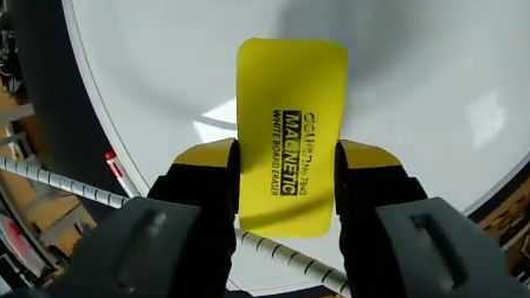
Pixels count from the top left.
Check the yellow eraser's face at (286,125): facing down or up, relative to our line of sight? Down.
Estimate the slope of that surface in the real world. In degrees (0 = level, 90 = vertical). 3 degrees.
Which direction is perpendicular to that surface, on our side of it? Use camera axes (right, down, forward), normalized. (-0.09, 0.39, -0.92)
